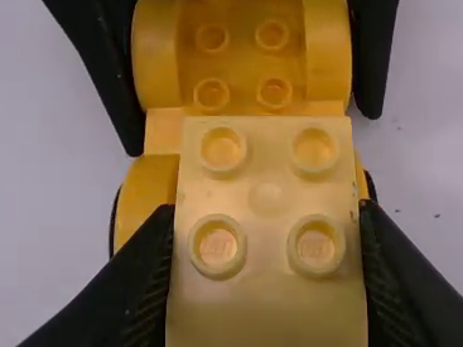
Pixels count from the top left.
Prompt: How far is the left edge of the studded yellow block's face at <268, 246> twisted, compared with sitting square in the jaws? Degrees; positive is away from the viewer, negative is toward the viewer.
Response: 1

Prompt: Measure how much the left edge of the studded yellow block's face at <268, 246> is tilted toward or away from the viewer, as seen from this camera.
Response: away from the viewer by 1°

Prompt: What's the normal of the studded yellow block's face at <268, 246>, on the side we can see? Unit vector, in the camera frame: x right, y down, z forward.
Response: [-0.08, -0.21, -0.97]

